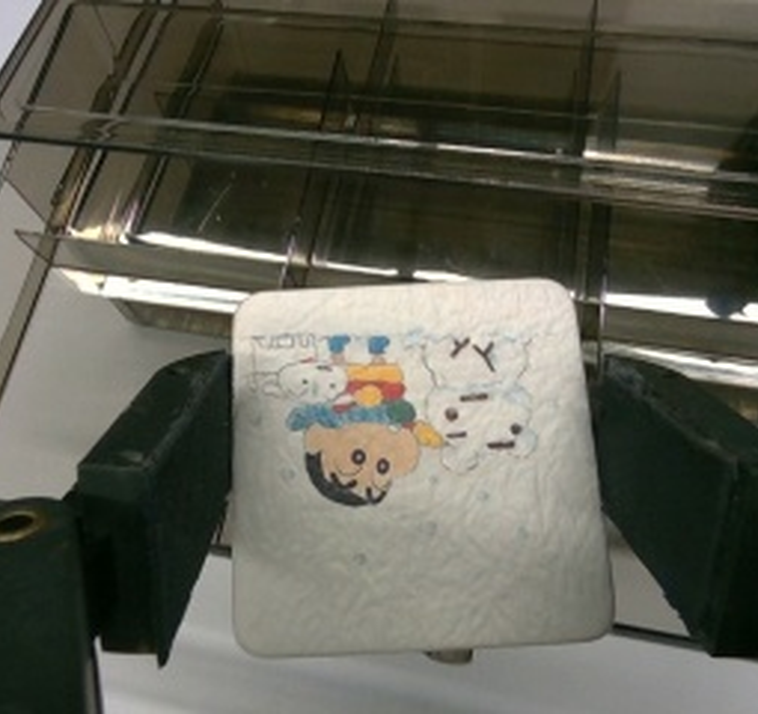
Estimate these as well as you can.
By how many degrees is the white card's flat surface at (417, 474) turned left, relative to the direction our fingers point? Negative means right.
2

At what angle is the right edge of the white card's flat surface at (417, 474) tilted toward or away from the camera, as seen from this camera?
Away by 4°

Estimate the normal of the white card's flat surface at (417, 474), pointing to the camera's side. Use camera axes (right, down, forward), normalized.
[0.00, -0.24, -0.97]

